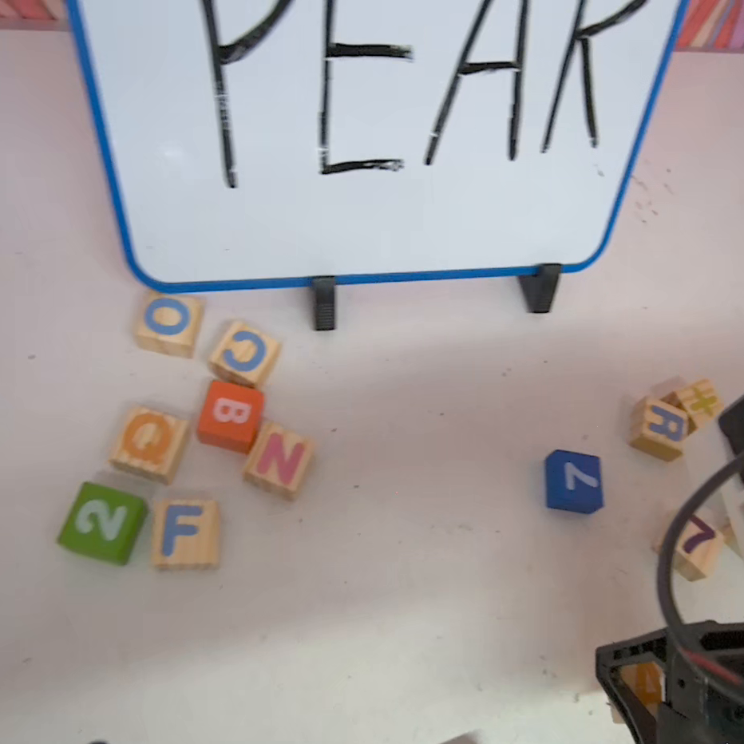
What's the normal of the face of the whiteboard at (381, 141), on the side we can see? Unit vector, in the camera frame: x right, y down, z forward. x=0.26, y=0.52, z=-0.81
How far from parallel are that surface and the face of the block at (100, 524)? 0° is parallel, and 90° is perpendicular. 62°
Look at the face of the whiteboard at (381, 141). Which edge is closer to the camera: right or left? the left edge
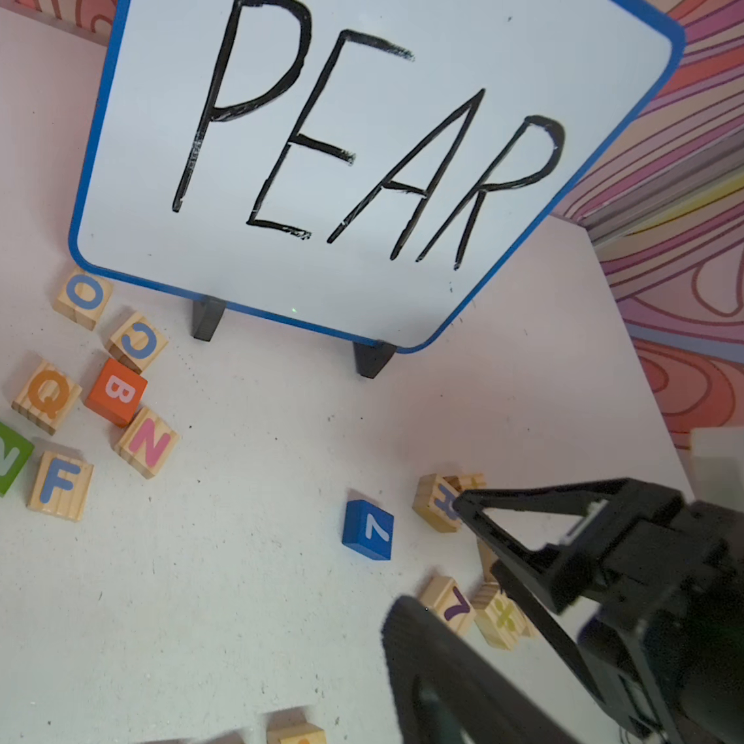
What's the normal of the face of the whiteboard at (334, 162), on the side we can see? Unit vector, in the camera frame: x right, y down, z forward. x=0.42, y=0.66, z=-0.62
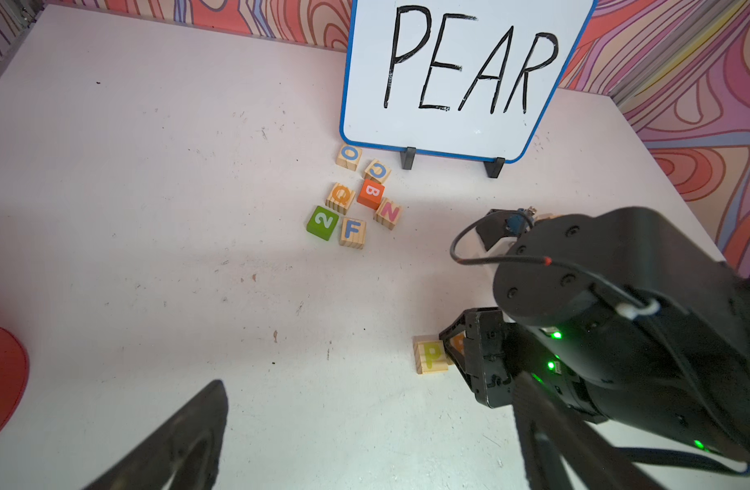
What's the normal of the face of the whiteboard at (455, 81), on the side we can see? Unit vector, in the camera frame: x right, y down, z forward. x=0.19, y=0.61, z=-0.77
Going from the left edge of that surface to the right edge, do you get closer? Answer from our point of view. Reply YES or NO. NO
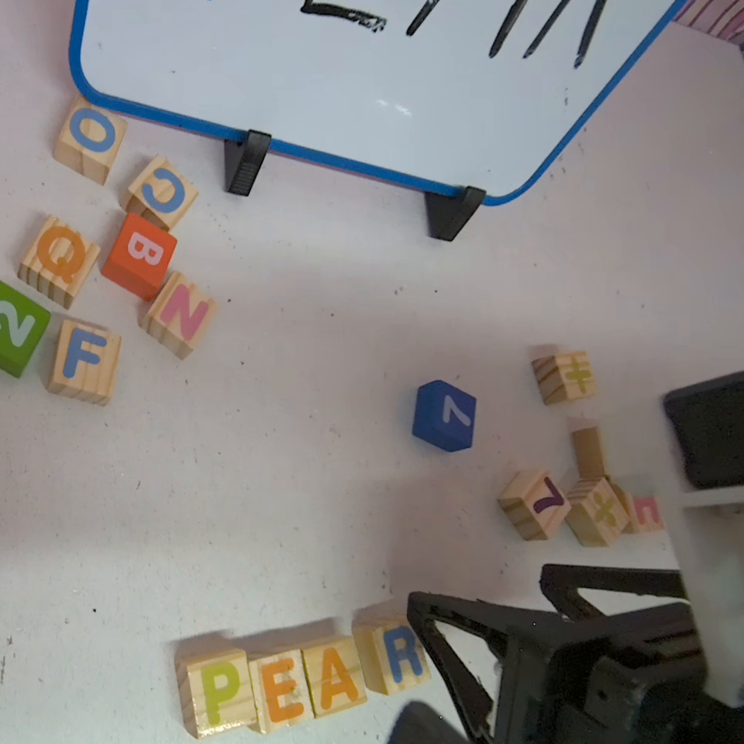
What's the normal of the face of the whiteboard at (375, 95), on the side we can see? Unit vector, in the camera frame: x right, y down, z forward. x=0.40, y=0.68, z=-0.61
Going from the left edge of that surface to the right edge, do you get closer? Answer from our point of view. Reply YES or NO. NO
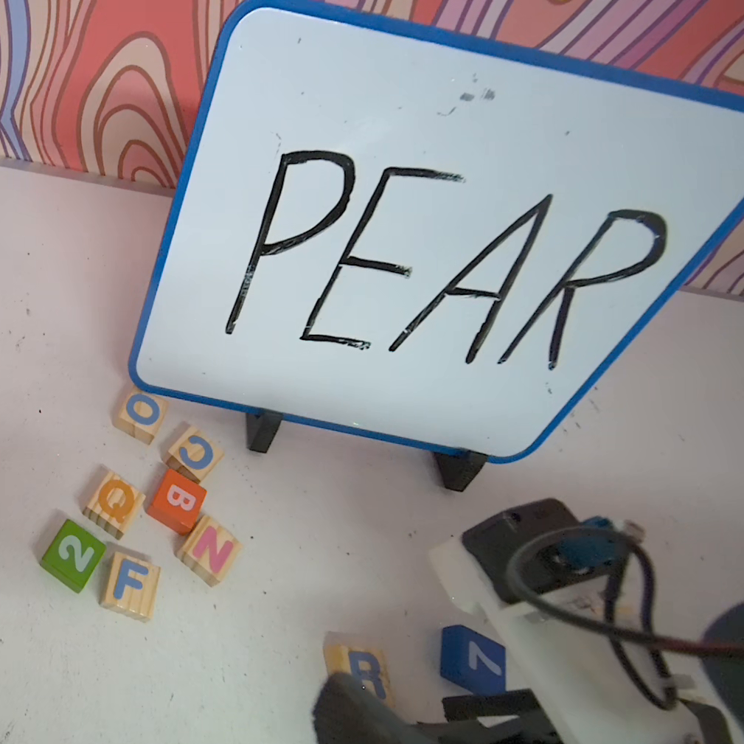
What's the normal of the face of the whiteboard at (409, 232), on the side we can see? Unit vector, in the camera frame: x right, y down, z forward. x=0.40, y=0.48, z=-0.78
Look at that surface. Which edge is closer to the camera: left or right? the left edge
